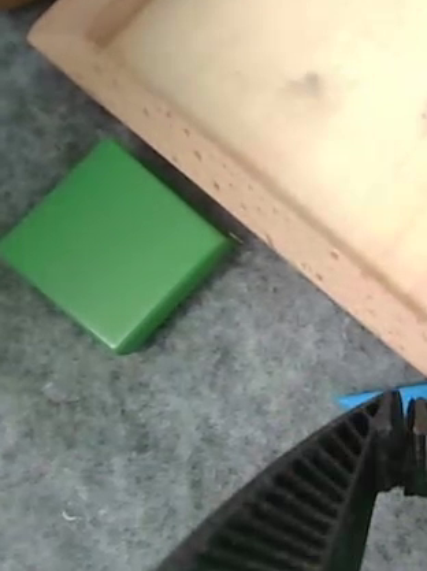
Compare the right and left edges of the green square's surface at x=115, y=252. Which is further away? left
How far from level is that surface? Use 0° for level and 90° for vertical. 1°
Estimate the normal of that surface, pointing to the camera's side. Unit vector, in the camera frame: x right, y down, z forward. [-0.24, -0.12, -0.96]
